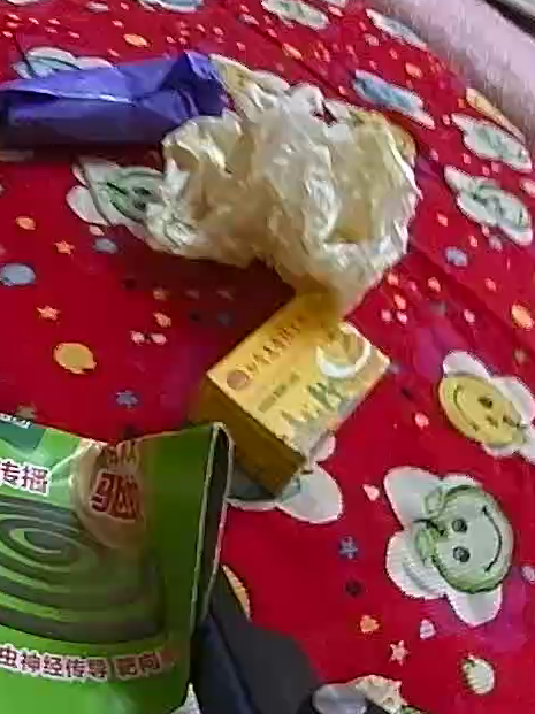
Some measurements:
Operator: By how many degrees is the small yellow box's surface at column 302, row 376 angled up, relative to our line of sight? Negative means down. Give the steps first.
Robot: Normal (right, down, forward): [0.34, -0.62, -0.70]
Result: 41
